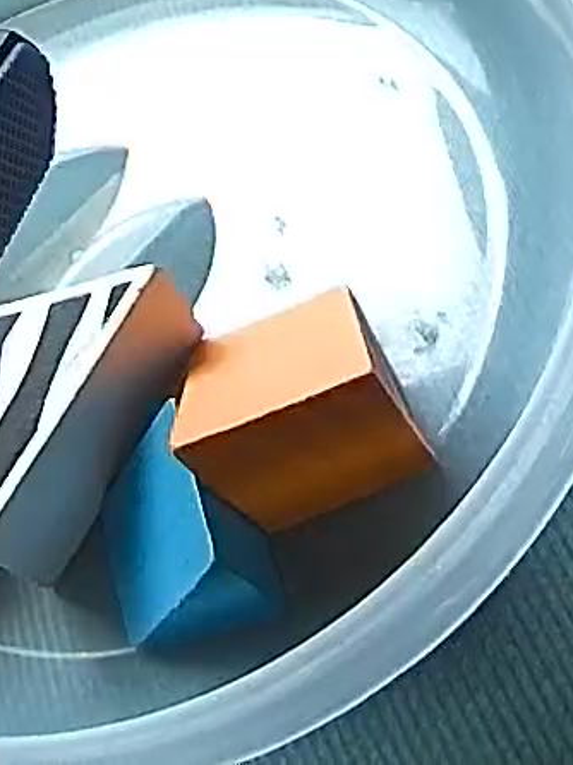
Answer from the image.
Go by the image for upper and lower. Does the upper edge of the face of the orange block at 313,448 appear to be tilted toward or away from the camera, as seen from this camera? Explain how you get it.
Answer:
Normal (right, down, forward): x=0.29, y=0.78, z=-0.56
Result: toward
